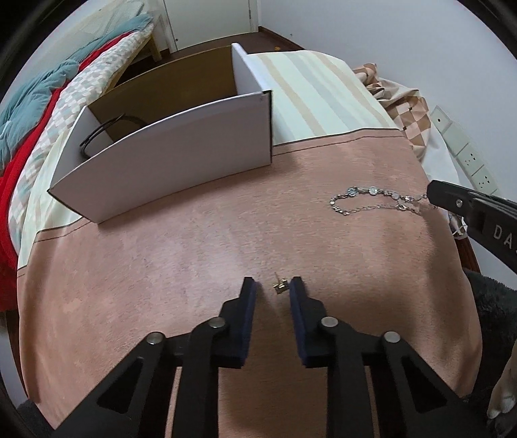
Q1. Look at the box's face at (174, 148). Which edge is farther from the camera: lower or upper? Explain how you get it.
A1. Normal (right, down, forward): [0.27, 0.87, -0.40]
Result: Lower.

